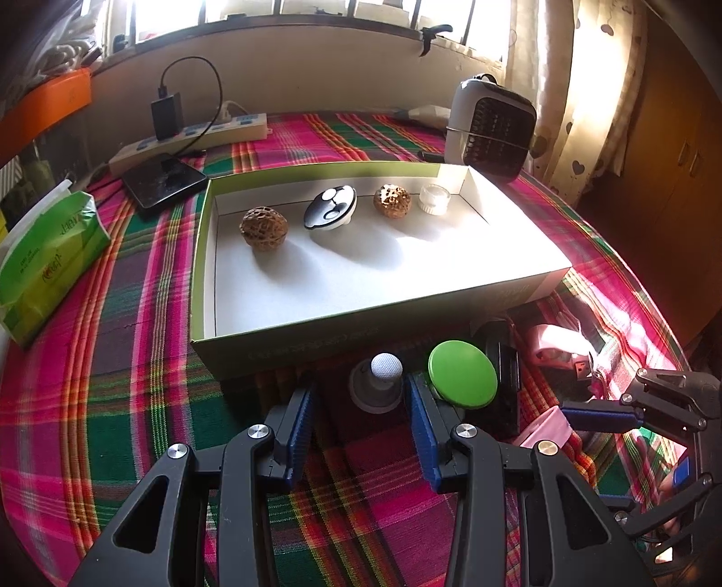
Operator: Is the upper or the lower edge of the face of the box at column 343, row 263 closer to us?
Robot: The lower edge.
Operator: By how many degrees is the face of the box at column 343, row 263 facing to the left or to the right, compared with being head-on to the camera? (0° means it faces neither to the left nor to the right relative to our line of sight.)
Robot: 7° to the right.
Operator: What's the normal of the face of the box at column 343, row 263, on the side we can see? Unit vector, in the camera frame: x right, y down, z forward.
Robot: [0.13, -0.63, -0.76]
